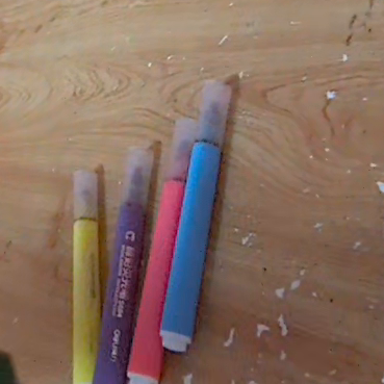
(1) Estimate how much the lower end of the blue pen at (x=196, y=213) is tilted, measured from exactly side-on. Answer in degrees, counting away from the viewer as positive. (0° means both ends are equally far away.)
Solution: -19
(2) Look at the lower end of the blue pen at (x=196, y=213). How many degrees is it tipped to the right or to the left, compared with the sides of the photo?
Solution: 10° left
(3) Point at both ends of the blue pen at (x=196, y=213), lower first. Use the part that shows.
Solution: (x=173, y=352) and (x=218, y=81)
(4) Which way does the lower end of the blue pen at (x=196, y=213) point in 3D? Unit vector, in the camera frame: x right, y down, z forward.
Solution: x=-0.18, y=0.92, z=-0.35
